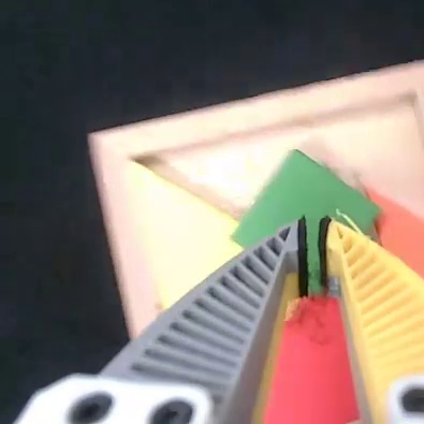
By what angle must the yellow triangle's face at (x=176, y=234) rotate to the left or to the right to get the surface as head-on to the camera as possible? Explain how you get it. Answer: Normal (right, down, forward): [-0.08, -0.05, -1.00]
Result: Turn it 9 deg right.
